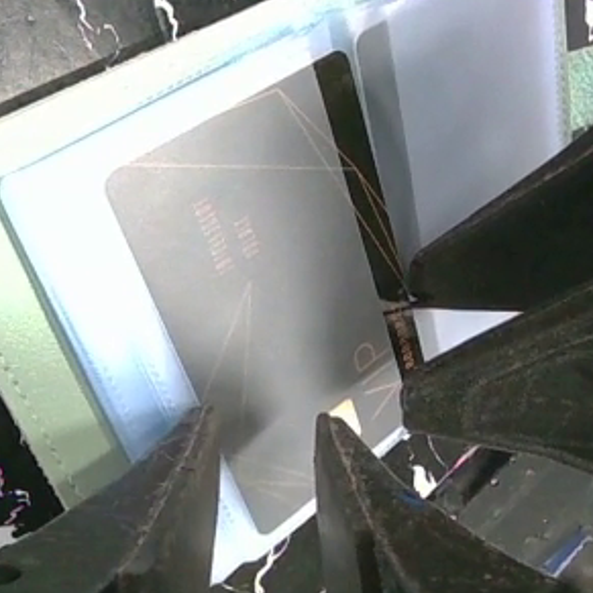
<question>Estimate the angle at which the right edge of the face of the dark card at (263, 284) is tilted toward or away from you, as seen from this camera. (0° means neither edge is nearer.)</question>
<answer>36 degrees away</answer>
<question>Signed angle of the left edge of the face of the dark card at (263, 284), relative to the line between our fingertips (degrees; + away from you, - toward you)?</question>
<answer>-36</answer>
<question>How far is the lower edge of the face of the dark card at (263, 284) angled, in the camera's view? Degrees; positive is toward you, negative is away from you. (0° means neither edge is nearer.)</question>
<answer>-15</answer>
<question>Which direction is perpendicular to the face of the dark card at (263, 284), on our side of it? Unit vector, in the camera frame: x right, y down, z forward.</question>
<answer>(0.61, 0.22, -0.76)</answer>
